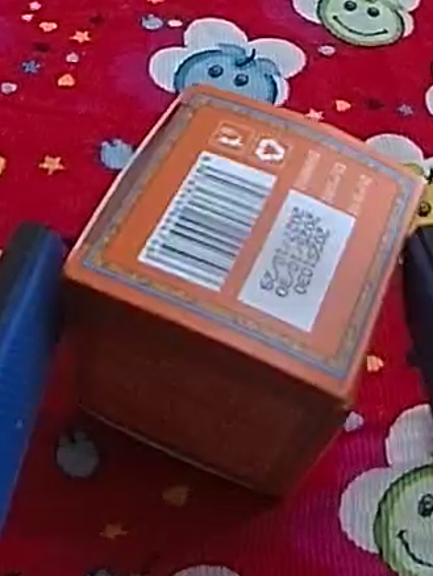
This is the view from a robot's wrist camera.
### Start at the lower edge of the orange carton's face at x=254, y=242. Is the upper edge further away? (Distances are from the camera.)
yes

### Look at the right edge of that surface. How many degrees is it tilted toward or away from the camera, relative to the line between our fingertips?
away by 8 degrees

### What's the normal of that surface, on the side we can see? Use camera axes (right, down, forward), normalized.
[0.12, -0.48, -0.87]

